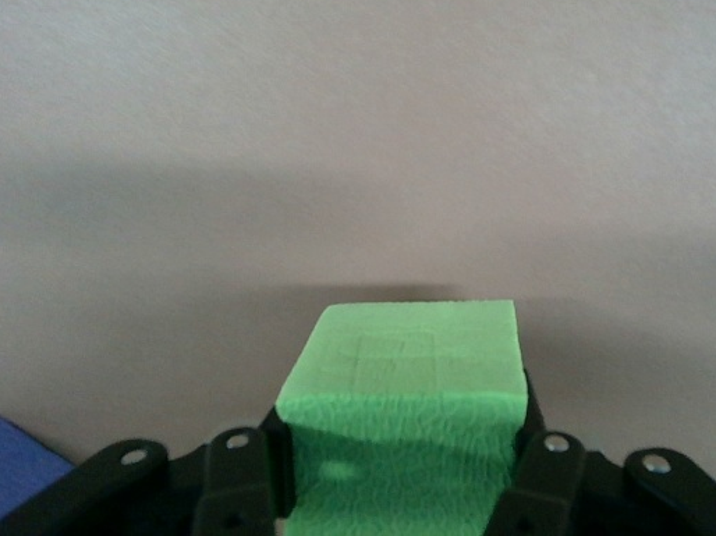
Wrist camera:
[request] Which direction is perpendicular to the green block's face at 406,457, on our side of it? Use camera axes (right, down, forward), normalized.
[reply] x=-0.17, y=0.29, z=-0.94
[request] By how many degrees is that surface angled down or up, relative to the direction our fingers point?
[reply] 5 degrees down
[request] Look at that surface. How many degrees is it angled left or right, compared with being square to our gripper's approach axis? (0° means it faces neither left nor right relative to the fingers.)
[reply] 0 degrees
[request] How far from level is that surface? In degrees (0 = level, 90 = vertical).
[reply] 4 degrees
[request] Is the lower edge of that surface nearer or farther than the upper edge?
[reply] Farther
